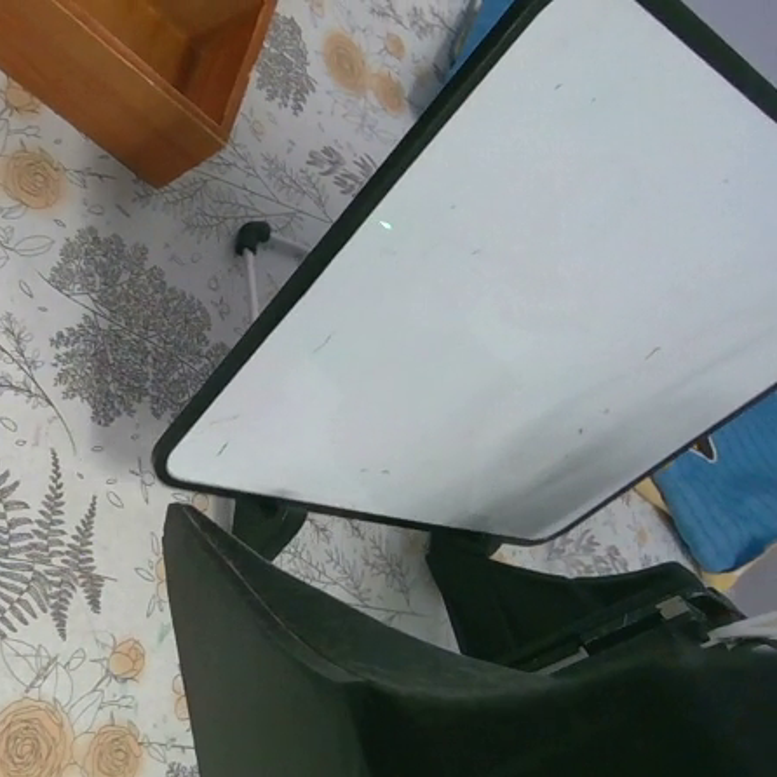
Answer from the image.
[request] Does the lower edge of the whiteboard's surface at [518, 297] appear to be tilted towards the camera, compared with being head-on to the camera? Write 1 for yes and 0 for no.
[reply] 0
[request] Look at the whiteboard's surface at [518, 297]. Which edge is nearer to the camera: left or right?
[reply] the left edge
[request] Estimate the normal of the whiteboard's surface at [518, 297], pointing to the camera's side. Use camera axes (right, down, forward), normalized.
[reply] [0.51, 0.67, -0.54]
